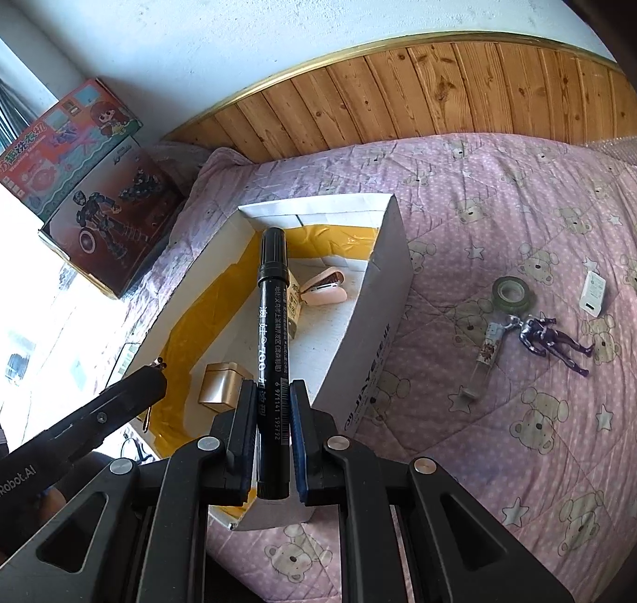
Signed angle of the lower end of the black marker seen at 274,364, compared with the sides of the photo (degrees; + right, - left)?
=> -1
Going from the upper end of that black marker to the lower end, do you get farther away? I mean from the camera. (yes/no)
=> No.
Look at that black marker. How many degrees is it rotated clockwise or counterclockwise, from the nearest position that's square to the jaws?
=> 1 degree clockwise.
